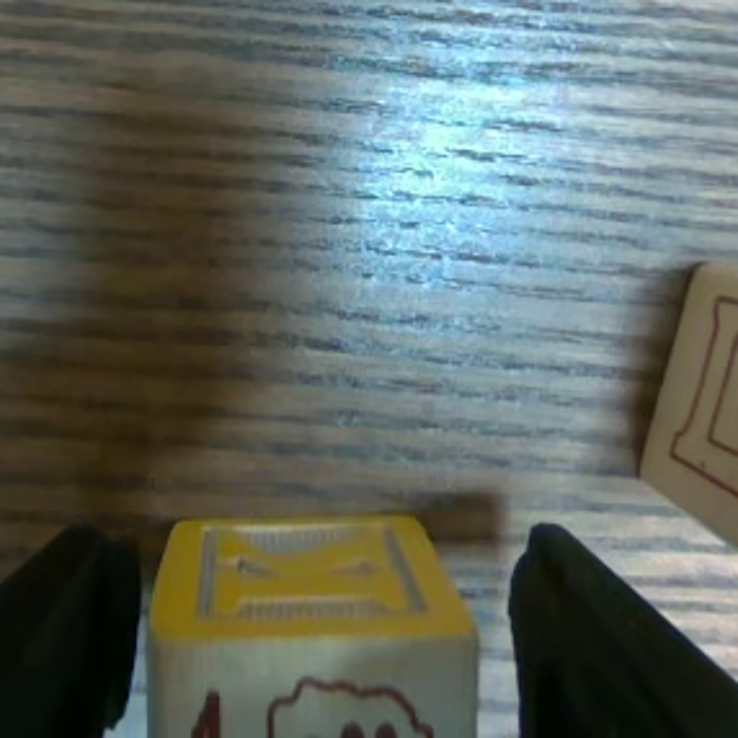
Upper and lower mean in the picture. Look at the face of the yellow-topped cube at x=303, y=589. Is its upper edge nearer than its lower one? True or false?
False

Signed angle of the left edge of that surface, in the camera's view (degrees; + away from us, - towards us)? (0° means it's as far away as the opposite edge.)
-2

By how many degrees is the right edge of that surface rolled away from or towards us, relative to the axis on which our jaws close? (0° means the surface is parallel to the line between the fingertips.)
0°

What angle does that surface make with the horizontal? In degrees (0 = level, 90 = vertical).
90°

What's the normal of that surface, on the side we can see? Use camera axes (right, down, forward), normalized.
x=0.02, y=-0.98, z=-0.20

